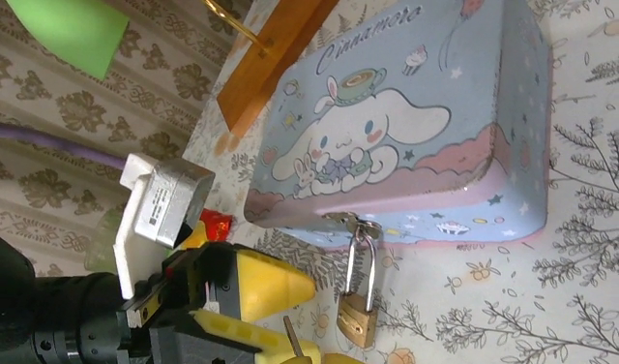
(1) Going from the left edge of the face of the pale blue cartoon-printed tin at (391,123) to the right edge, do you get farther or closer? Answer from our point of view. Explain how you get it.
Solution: Normal (right, down, forward): x=-0.72, y=-0.40, z=-0.57
Result: closer
